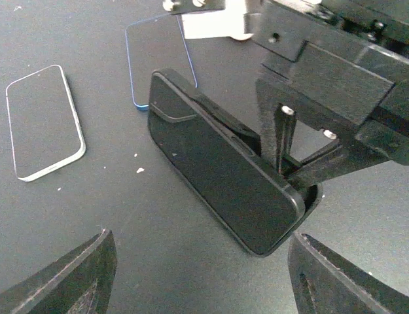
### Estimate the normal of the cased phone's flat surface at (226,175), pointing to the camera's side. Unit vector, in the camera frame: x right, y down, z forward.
x=-0.73, y=0.36, z=-0.58

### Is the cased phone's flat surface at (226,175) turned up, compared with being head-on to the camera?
No

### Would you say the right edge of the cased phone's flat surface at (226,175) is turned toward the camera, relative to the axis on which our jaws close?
Yes

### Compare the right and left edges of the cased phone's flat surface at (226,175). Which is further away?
Left

